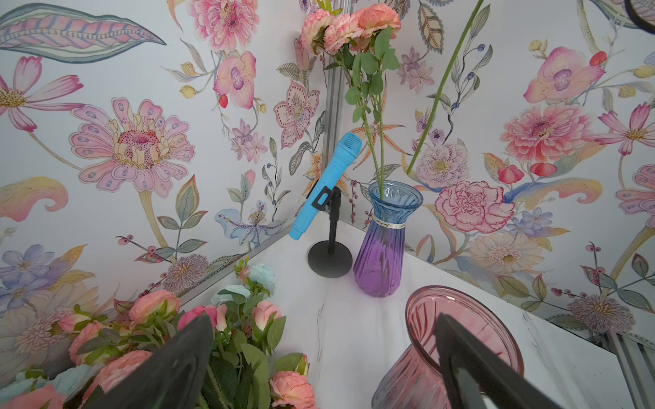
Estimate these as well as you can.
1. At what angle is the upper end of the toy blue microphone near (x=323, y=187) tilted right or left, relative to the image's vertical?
right by 32 degrees
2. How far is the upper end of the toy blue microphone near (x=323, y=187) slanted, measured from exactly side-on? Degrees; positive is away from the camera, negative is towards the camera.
-6
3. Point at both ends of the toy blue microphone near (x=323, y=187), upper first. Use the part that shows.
(x=356, y=135) and (x=292, y=238)
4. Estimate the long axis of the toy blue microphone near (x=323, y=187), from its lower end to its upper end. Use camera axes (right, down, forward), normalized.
(0.55, -0.82, -0.15)
